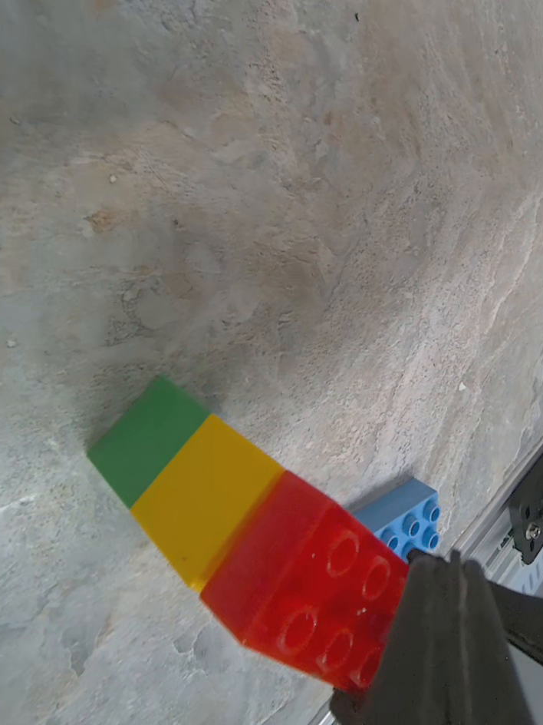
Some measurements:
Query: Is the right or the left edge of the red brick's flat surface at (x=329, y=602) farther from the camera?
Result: The right edge.
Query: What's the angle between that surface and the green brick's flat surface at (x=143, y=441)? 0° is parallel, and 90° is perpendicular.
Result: 70 degrees.
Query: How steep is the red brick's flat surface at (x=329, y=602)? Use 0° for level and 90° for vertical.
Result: 17 degrees.
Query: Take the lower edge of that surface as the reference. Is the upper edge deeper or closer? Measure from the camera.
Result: Closer.
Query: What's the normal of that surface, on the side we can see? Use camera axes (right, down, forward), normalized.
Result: (0.34, 0.08, -0.94)
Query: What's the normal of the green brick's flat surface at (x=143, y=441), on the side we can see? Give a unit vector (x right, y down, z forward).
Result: (-0.56, -0.56, -0.61)
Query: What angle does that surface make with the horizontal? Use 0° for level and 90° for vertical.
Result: 88 degrees.
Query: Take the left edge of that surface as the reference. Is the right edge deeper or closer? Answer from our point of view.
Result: Closer.
